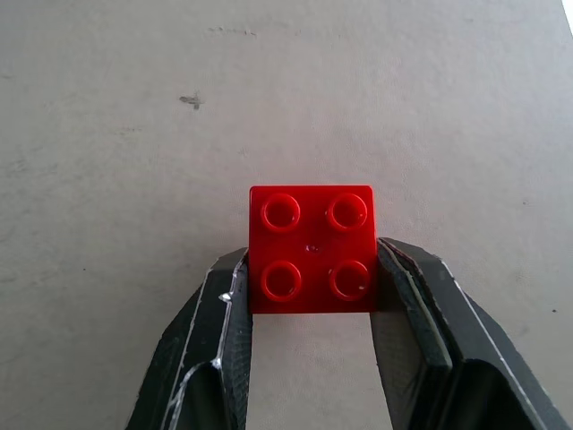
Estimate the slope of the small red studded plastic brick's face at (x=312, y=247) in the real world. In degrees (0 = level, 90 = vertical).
9 deg.
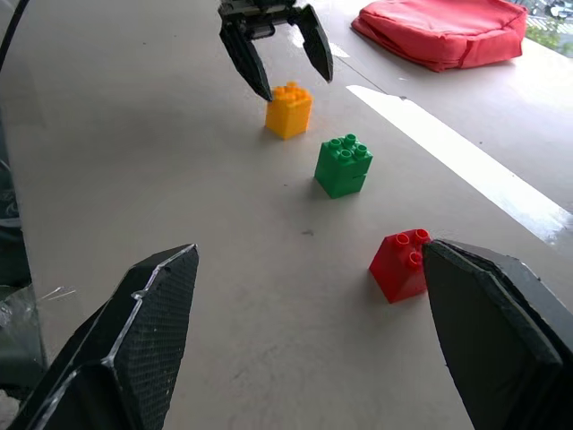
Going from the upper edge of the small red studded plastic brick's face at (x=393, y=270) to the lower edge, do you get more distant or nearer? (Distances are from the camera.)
More distant.
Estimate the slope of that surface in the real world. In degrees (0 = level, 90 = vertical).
85 deg.
